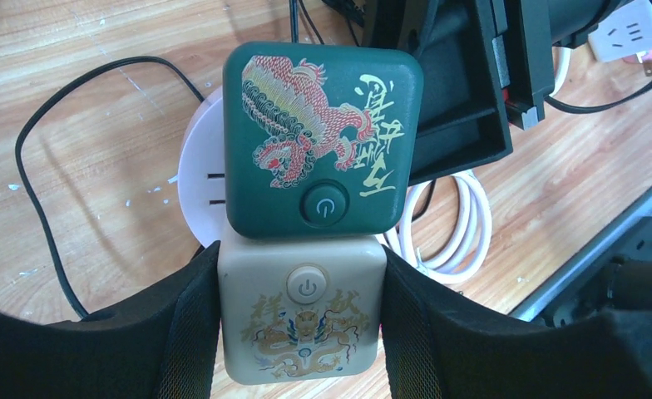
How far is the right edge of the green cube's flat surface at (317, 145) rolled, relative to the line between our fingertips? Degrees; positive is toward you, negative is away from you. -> -6
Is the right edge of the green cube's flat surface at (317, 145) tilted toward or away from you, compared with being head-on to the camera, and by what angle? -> 7 degrees away
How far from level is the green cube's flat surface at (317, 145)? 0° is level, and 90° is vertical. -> 25 degrees
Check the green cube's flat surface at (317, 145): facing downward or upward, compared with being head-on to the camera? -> down
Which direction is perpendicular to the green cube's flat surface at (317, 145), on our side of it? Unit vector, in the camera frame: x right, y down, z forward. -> (0.15, 0.29, -0.94)
